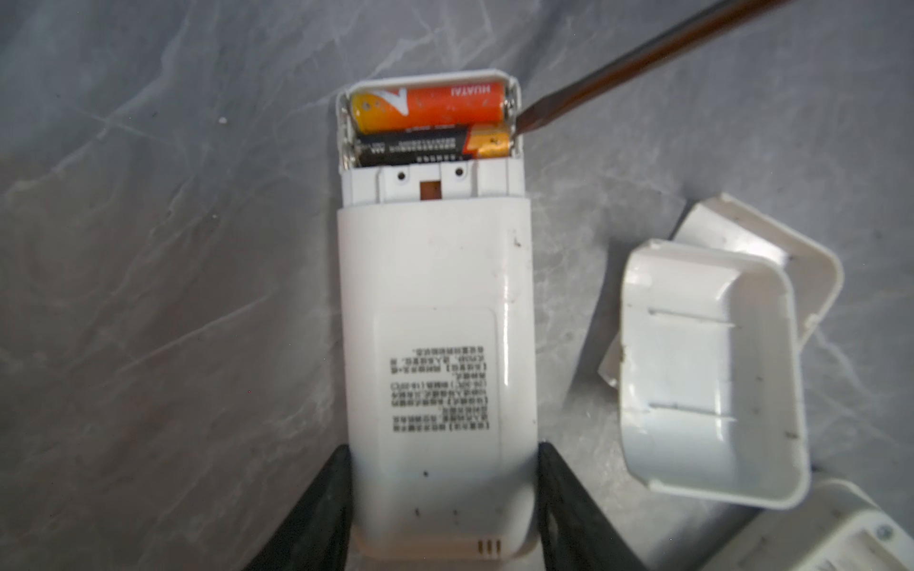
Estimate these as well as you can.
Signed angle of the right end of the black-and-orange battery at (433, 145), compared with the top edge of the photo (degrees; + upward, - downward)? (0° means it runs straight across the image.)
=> 5
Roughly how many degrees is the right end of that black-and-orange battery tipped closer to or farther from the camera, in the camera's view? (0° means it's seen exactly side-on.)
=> 6 deg closer
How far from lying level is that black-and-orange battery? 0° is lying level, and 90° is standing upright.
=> 1 deg
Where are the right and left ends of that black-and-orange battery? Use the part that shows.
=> (510, 139) and (355, 152)
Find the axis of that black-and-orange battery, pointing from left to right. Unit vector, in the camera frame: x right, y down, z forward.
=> x=1.00, y=-0.04, z=-0.06
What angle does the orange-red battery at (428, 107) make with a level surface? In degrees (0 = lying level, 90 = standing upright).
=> 1 deg
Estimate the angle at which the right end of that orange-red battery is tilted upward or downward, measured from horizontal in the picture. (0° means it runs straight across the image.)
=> 6 deg up
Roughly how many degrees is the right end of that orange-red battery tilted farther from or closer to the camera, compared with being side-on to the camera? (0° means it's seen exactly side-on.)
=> 6 deg closer
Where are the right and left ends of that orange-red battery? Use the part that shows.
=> (505, 99) and (351, 115)
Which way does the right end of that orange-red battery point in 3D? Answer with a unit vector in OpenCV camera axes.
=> x=1.00, y=-0.05, z=-0.05
